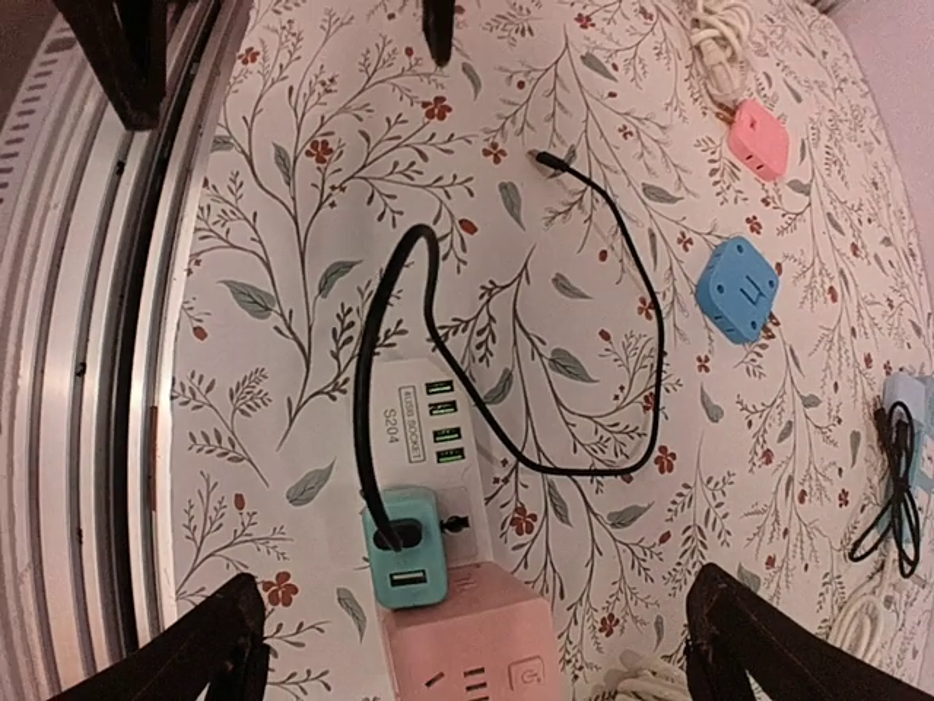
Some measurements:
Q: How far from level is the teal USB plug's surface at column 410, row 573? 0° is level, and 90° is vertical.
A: 8 deg
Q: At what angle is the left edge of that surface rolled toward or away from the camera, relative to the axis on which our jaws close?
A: 6 deg toward the camera
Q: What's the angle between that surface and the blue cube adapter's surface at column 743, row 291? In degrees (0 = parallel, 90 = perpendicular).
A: 8 deg
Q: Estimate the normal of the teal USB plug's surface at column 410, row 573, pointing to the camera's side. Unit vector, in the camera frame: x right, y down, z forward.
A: [0.10, -0.17, -0.98]
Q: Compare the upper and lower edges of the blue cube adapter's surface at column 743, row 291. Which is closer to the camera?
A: The lower edge
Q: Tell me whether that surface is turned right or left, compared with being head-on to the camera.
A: Right
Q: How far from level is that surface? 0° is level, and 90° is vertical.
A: 0 deg
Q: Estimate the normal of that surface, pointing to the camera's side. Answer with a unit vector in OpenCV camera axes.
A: [0.23, -0.16, -0.96]
